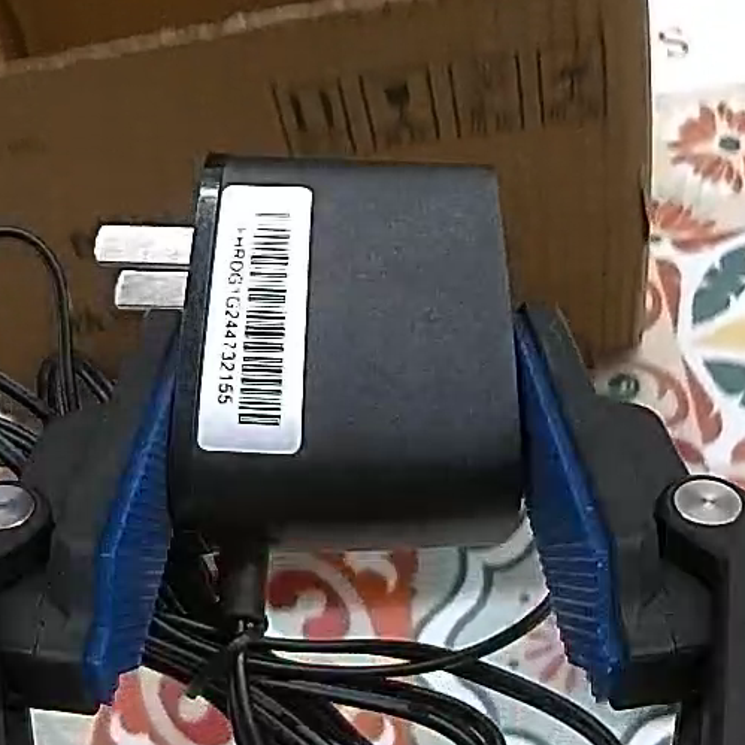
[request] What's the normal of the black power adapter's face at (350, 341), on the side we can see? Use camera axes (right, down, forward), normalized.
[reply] (0.05, -0.39, -0.92)
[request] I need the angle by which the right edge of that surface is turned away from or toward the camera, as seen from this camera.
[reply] away from the camera by 2°
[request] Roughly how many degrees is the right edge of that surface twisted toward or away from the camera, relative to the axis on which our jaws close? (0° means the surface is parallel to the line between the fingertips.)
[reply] away from the camera by 1°
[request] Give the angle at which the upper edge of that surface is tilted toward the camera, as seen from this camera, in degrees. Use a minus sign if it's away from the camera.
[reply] -25
